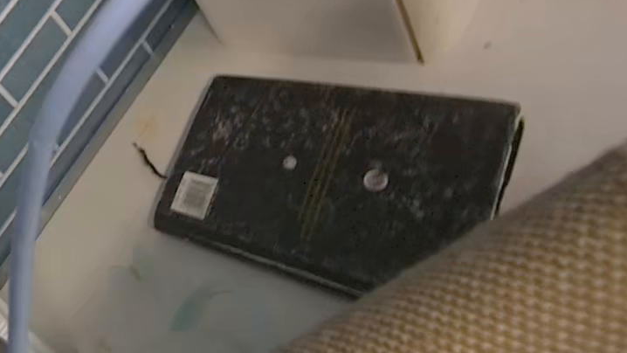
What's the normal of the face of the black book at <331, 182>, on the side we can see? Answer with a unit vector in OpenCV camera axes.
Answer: [-0.26, -0.46, -0.85]
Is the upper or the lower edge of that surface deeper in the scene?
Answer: upper
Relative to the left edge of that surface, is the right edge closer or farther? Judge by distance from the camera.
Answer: closer
